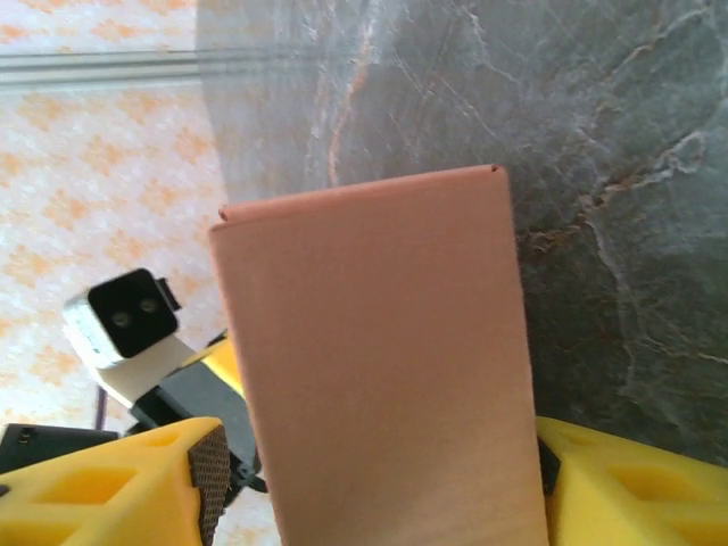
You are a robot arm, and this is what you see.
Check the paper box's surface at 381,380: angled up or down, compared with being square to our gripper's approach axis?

Up

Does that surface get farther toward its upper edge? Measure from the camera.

No

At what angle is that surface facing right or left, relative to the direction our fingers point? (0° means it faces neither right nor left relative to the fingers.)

6° right

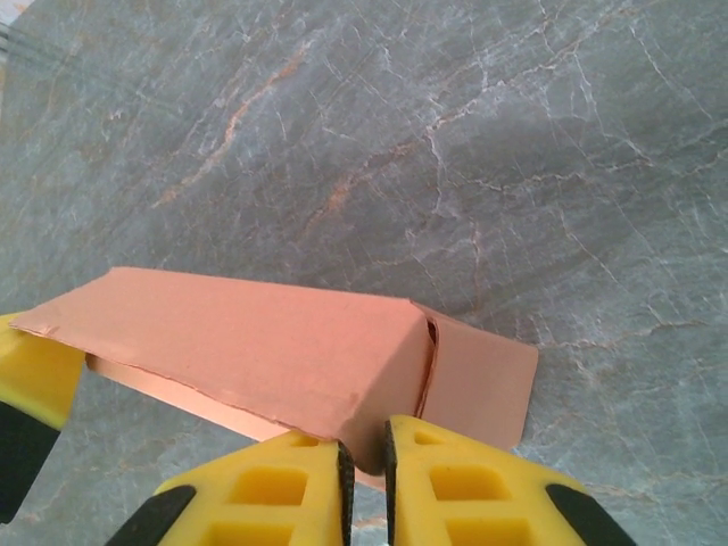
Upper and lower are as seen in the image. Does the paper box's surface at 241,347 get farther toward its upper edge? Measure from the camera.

Yes

